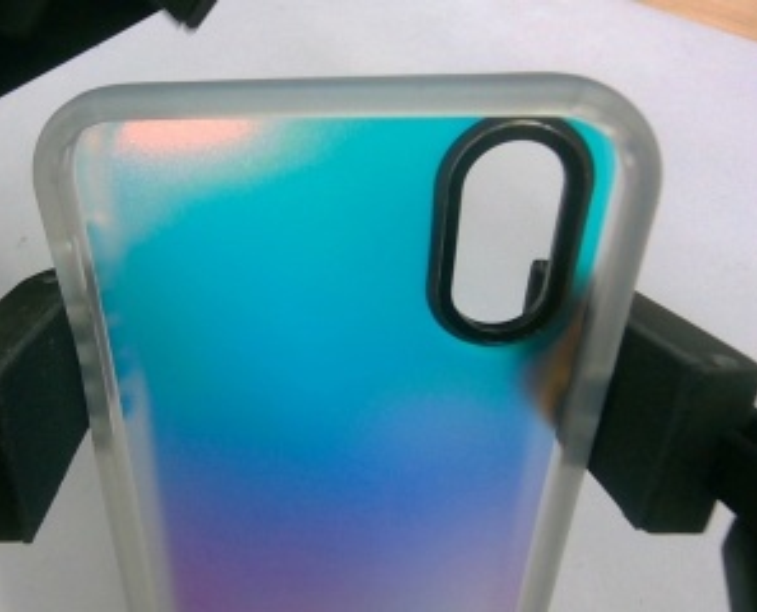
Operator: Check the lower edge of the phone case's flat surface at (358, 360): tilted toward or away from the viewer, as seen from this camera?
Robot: away
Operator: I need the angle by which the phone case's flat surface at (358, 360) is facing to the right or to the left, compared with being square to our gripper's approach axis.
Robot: left by 5°
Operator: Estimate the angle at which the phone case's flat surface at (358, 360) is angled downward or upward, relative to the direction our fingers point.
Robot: down by 3°
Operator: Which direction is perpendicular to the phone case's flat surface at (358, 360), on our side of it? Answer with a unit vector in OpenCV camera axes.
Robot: x=0.10, y=0.36, z=-0.93
